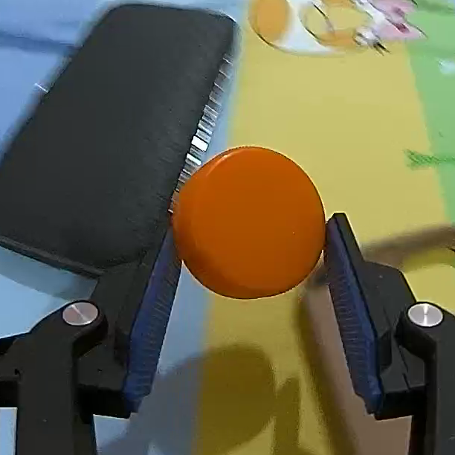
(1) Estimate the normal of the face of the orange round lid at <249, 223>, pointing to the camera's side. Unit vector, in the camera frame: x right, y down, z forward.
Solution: [0.17, 0.05, -0.98]
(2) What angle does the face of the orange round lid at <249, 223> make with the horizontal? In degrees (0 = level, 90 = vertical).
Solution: 35 degrees.
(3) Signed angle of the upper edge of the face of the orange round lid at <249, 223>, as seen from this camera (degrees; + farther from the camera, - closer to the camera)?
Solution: -2
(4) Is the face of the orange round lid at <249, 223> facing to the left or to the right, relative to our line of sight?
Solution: Right.
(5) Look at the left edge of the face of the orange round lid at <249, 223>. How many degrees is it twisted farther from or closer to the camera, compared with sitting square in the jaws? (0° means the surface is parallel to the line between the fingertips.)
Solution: 12 degrees closer.
